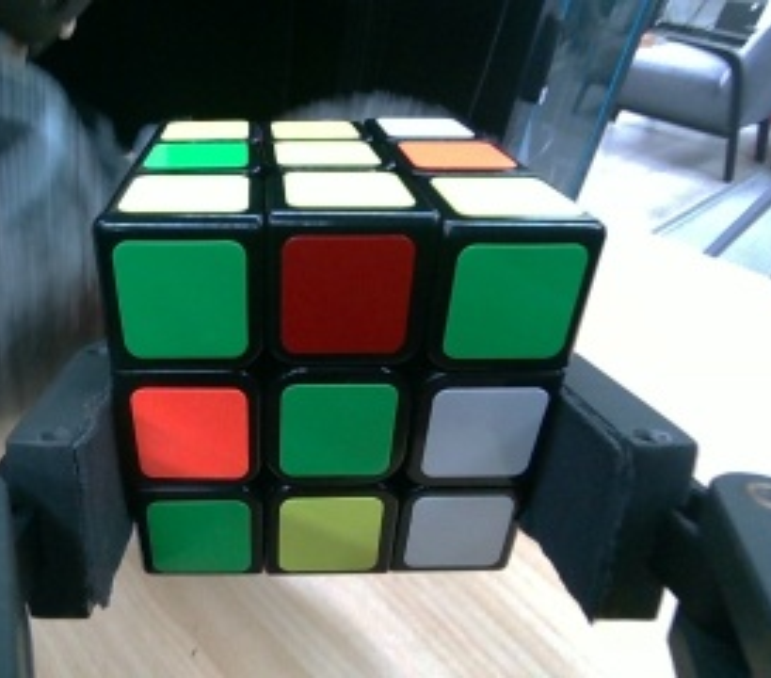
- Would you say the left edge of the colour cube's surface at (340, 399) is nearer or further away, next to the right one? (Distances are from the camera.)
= Nearer
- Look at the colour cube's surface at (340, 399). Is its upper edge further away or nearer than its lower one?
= Nearer
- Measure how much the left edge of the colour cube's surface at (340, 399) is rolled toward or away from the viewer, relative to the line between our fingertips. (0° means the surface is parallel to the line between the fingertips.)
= 1° toward
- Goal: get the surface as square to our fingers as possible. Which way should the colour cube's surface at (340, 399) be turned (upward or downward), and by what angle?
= Turn it 11° up
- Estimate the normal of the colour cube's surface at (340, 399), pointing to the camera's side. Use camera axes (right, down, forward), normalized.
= x=0.19, y=0.48, z=-0.86
